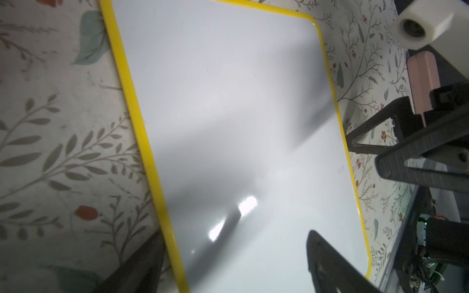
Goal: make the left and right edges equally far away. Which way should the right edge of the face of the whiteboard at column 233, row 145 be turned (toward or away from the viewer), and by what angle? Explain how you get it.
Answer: Normal (right, down, forward): (0.49, -0.08, -0.87)
Result: Turn it 29° toward the viewer.
